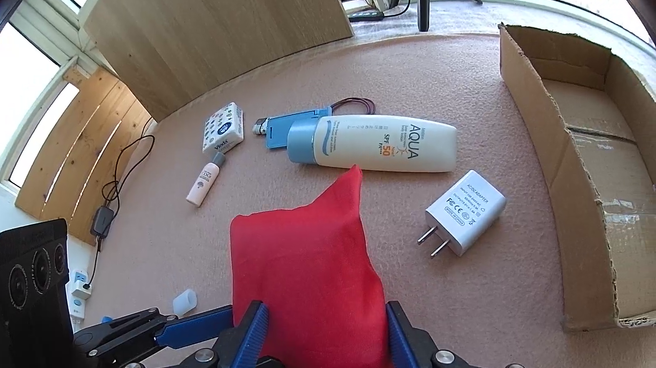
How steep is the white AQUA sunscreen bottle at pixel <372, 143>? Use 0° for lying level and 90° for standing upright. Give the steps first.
Ends: right <456, 150>; left <286, 142>
Axis, left to right (right, down, forward): [0.91, 0.07, -0.41]
Up: [-0.38, -0.52, -0.76]
Result: 4°
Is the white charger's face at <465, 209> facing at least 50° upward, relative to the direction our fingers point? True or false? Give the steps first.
Normal (right, down, forward): [-0.38, -0.53, -0.76]
Fingers: [-0.02, -0.04, 1.00]
Result: false
